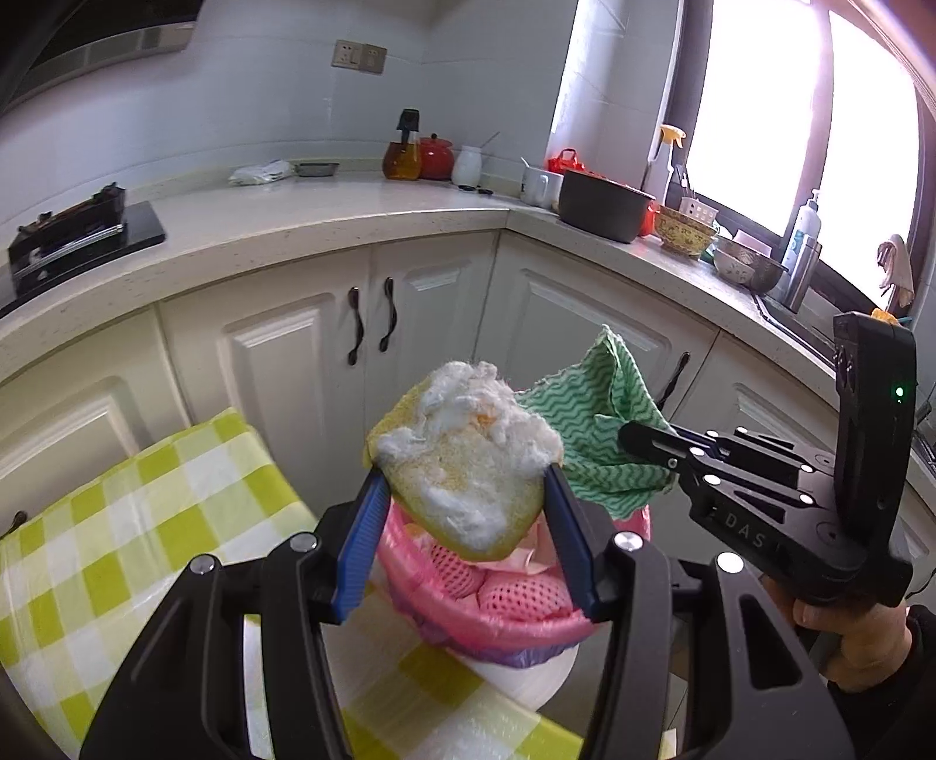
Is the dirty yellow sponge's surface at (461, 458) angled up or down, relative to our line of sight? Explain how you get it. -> Normal (right, down, forward): [-0.04, -0.52, -0.85]
Result: Up
